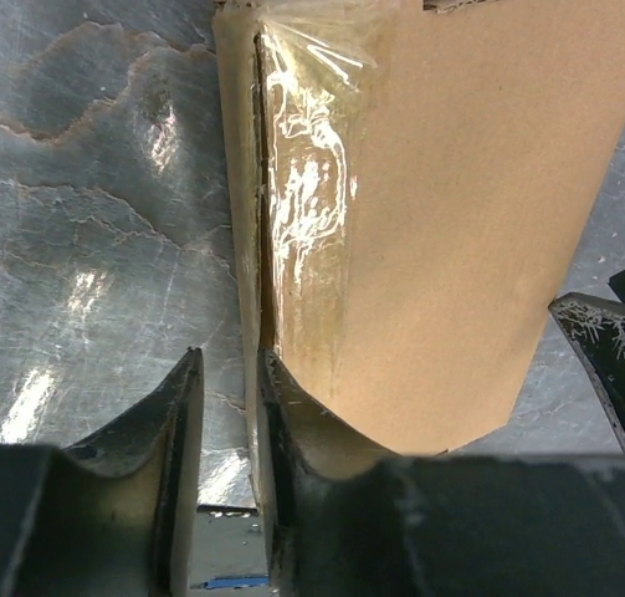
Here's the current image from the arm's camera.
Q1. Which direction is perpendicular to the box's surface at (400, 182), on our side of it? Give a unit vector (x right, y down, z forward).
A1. [0.44, 0.36, -0.82]

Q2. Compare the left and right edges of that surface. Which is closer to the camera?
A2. Left

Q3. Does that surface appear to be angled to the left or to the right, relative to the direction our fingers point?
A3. Right

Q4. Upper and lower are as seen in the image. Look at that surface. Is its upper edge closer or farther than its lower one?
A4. Closer

